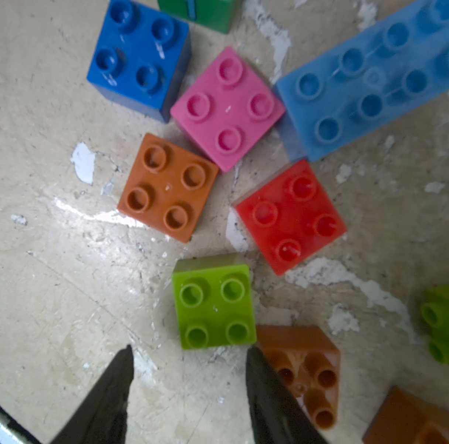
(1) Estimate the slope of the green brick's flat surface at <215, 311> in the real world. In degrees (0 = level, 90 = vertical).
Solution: 3 degrees
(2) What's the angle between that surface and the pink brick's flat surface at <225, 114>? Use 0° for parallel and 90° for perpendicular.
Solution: 4 degrees
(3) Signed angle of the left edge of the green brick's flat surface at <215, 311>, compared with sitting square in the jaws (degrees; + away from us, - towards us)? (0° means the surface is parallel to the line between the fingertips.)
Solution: 6
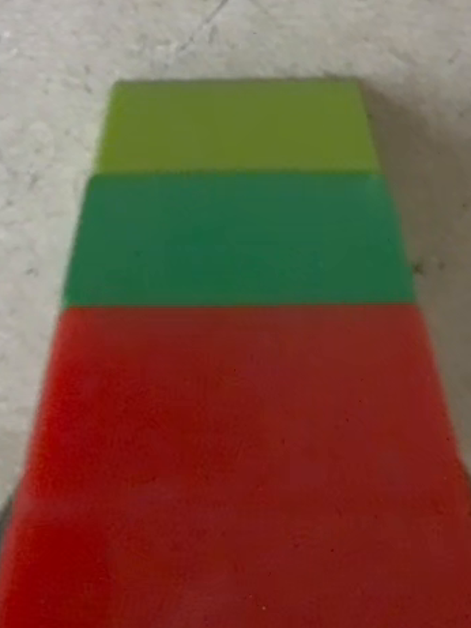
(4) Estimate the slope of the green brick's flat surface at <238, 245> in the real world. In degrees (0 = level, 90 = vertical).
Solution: 87 degrees
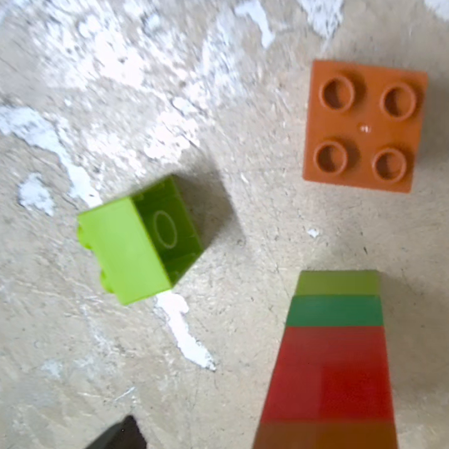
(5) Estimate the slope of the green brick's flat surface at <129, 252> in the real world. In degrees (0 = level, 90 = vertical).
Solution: 1 degree
